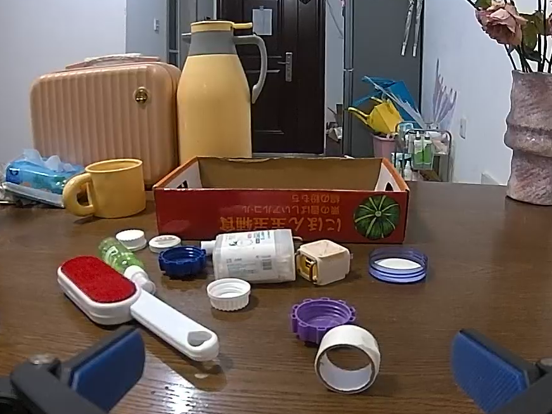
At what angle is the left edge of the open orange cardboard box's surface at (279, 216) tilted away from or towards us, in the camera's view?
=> away from us by 4 deg
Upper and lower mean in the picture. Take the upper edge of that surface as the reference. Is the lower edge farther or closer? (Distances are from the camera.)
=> farther
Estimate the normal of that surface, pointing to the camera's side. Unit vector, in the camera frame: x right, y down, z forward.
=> [-0.08, 0.33, -0.94]
